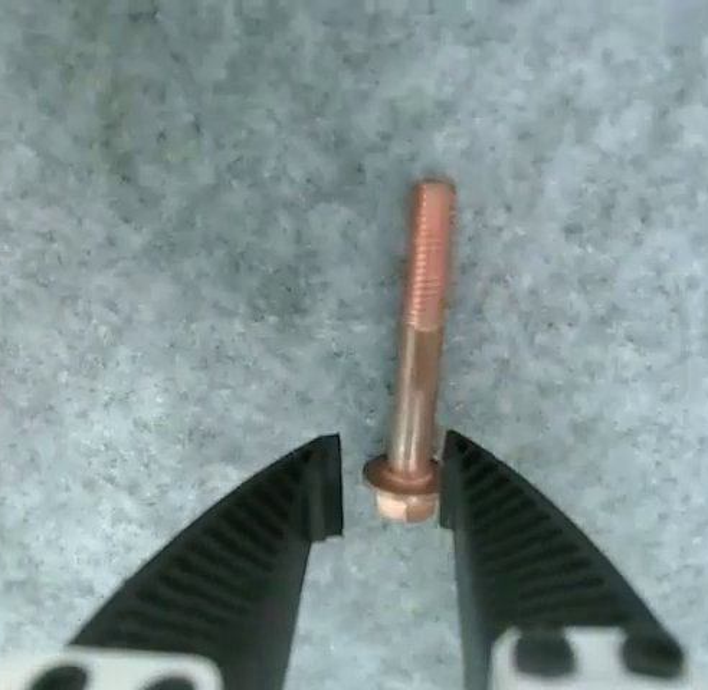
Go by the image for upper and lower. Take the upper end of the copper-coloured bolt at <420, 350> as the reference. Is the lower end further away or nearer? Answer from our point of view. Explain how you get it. Ends: lower <402, 519>; upper <439, 180>
Axis, upper to lower (right, down, forward): (-0.07, 0.94, 0.32)
Result: further away
